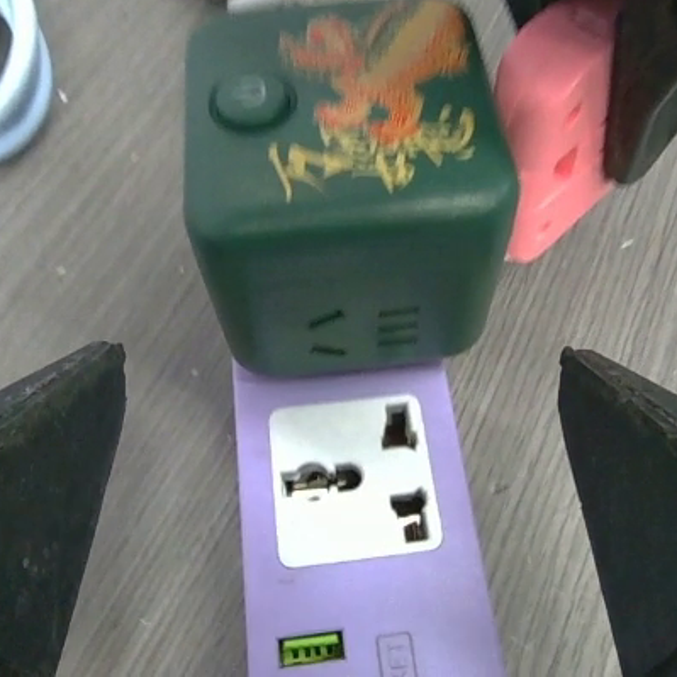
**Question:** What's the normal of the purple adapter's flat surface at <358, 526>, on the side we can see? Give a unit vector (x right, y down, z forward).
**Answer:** x=-0.03, y=-0.40, z=-0.92

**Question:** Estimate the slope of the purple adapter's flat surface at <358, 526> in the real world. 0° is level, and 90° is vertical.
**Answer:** 1°

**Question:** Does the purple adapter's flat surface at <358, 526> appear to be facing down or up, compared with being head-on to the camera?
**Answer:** up

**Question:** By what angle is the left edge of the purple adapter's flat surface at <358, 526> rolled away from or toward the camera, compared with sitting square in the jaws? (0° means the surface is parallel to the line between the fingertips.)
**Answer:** 0°

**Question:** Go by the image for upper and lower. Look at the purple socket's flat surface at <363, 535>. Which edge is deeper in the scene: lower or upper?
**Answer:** upper

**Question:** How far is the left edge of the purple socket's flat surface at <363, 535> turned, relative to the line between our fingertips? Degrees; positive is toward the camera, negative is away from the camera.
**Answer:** 0

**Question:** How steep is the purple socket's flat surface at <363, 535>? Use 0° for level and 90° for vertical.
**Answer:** 1°

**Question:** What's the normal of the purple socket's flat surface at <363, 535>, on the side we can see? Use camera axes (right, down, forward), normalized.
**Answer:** x=-0.03, y=-0.40, z=-0.92

